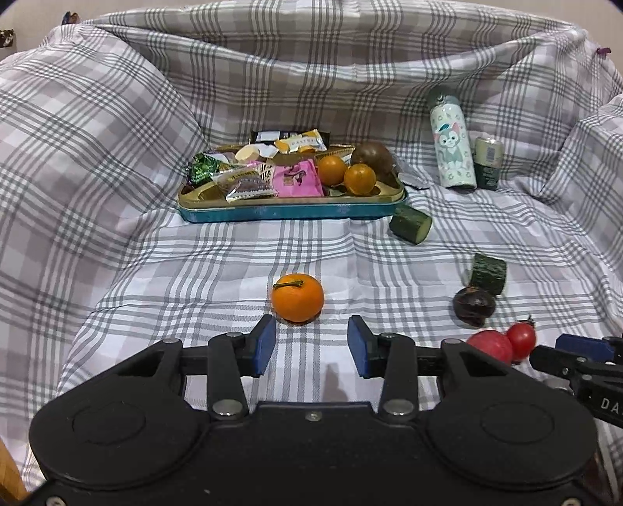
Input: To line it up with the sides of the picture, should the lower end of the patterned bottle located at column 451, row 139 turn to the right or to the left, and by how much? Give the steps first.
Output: Ends: lower column 460, row 192; upper column 438, row 87
Result: turn it to the left by 12°
